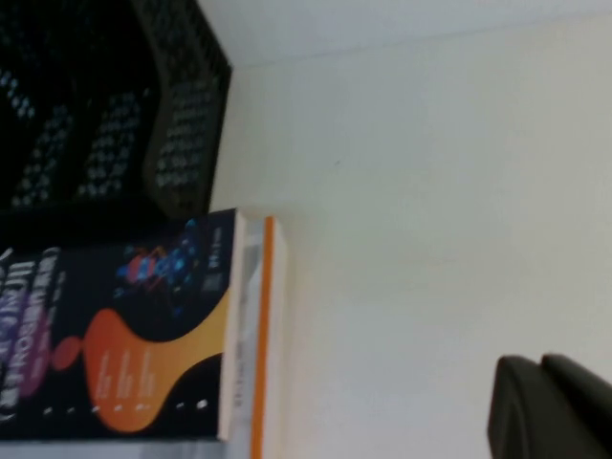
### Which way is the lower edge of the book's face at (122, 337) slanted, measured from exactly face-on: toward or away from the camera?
toward the camera

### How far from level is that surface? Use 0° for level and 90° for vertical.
4°

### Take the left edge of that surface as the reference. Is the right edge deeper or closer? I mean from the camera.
closer

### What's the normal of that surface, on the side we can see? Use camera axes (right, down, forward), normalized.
(-0.27, -0.54, -0.80)

